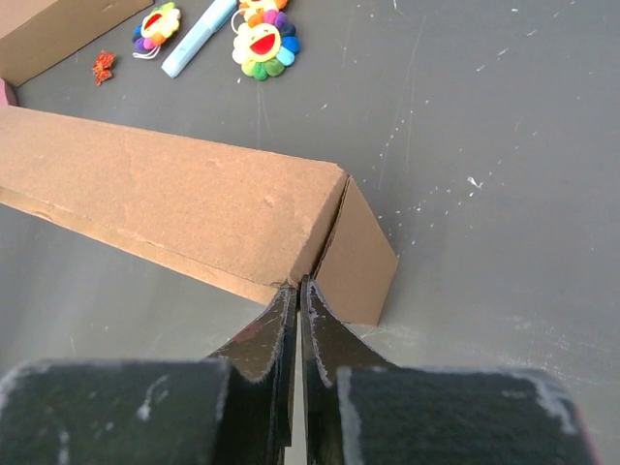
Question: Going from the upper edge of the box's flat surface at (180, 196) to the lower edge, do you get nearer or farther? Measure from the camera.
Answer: nearer

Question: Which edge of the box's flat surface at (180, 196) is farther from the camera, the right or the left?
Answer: left

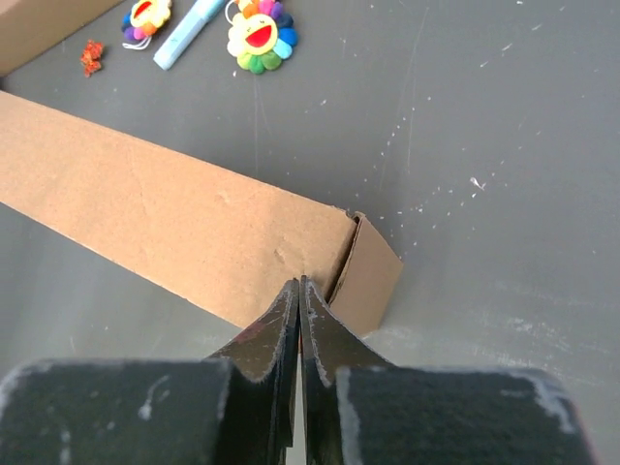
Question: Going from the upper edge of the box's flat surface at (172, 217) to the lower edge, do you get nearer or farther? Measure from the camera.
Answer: nearer

